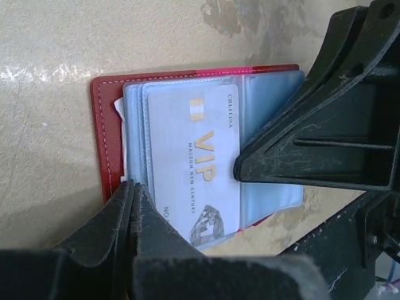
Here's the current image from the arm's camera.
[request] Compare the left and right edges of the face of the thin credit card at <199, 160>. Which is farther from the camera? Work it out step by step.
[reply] Normal (right, down, forward): [0.61, 0.13, -0.78]
Result: The right edge
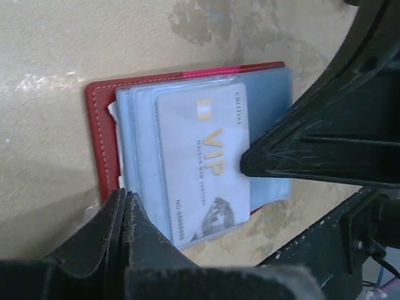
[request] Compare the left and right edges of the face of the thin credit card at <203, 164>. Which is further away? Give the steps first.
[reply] Normal (right, down, forward): [0.56, 0.20, -0.81]
Result: The right edge
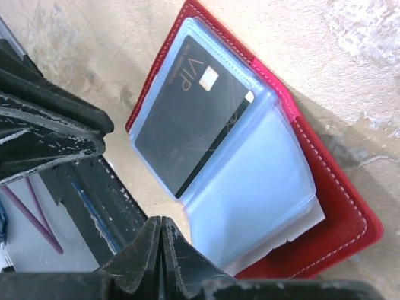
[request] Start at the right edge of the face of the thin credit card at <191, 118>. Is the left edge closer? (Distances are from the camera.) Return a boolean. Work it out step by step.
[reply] Normal (right, down, forward): [-0.64, 0.15, -0.75]
Result: False
